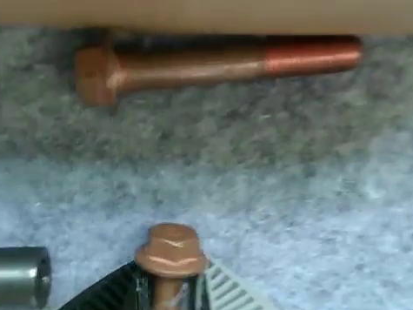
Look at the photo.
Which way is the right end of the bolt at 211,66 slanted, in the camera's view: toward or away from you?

Away from me

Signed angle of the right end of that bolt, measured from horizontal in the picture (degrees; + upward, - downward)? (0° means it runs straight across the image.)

6

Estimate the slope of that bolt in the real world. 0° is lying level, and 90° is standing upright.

6 degrees

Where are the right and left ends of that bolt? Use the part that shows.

361,51 and 75,79

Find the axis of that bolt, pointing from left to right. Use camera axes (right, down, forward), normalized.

(0.96, -0.11, 0.24)

